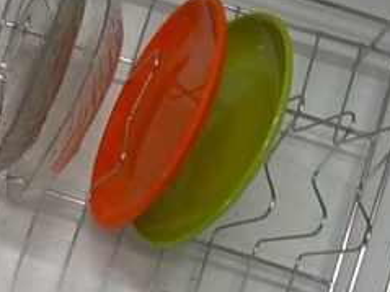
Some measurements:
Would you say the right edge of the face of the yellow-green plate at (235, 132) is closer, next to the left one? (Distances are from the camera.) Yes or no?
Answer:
Yes
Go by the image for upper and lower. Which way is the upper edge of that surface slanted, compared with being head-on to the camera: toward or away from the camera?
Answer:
Away from the camera
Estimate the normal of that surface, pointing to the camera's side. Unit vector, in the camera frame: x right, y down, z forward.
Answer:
[-0.74, -0.45, -0.50]
